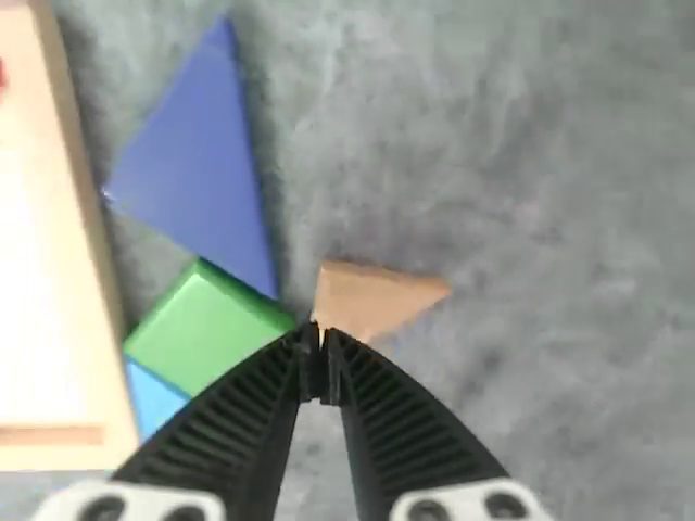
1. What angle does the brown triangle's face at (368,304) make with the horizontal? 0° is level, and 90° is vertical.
3°
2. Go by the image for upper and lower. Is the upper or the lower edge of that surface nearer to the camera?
Upper
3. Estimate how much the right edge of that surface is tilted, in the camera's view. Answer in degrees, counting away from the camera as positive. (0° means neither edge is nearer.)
-1
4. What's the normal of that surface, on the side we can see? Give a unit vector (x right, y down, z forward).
(-0.05, 0.40, -0.92)
